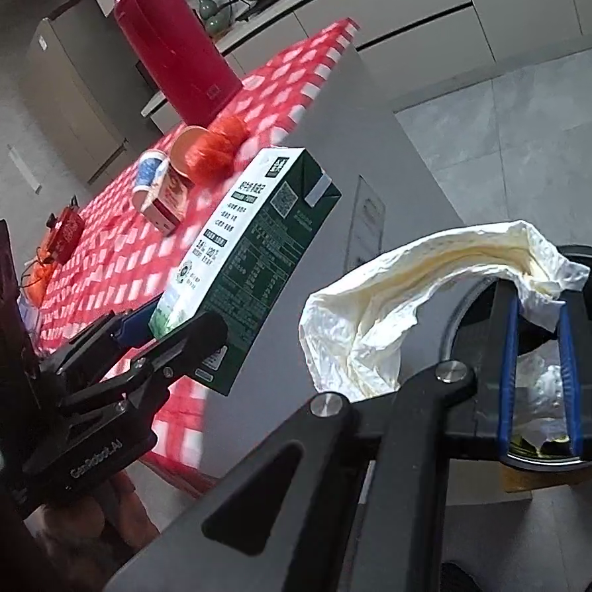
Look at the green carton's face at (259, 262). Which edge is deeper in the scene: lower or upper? Lower.
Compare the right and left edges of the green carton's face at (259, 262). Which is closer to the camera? Left.
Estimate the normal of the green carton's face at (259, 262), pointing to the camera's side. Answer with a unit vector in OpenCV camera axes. [0.52, 0.23, -0.82]
